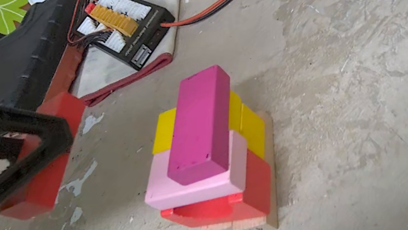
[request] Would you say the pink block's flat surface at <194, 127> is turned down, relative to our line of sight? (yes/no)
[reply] No
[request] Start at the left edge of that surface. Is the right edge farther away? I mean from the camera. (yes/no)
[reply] No
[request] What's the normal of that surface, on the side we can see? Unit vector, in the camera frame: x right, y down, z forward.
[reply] x=-0.61, y=-0.49, z=-0.62
